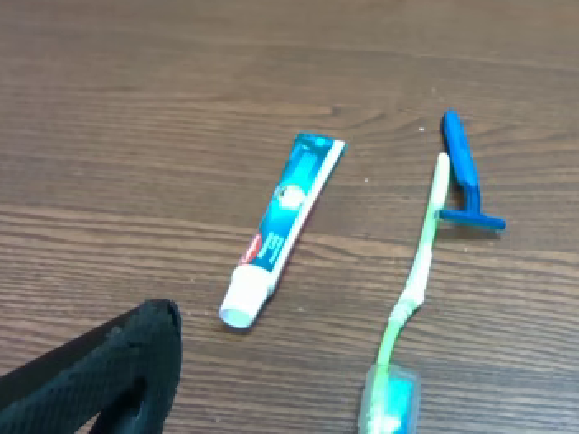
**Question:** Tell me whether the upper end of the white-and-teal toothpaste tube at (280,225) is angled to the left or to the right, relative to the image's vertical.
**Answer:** right

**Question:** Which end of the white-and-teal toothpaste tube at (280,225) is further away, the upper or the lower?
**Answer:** upper

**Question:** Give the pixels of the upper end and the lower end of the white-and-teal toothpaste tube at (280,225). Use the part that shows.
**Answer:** (325,133) and (231,326)

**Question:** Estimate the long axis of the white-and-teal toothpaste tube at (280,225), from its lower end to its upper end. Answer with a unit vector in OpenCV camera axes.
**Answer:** x=0.31, y=-0.69, z=0.66

